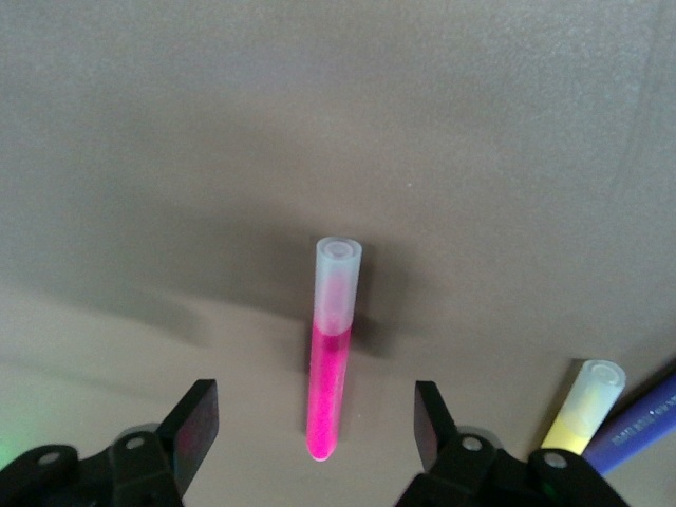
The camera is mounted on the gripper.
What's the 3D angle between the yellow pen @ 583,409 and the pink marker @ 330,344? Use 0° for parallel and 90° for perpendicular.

3 degrees

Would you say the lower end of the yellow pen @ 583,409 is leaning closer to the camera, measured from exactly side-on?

no

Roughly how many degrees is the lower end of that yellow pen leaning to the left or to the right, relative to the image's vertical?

left by 29 degrees

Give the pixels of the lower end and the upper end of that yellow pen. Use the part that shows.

557,457 and 610,361

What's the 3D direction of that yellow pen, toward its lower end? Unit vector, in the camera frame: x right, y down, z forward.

[-0.03, 0.85, 0.53]

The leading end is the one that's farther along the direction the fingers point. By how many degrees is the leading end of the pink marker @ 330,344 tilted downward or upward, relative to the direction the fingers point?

down by 61 degrees

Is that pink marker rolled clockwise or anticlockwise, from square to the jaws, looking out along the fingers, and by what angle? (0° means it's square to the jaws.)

clockwise by 7 degrees

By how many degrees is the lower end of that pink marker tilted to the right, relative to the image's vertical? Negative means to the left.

-5

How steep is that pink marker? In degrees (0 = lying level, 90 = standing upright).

2 degrees

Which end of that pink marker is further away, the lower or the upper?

lower

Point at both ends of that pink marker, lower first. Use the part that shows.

319,461 and 340,237

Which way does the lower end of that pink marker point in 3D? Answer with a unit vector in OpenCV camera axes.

[-0.08, 0.83, 0.55]

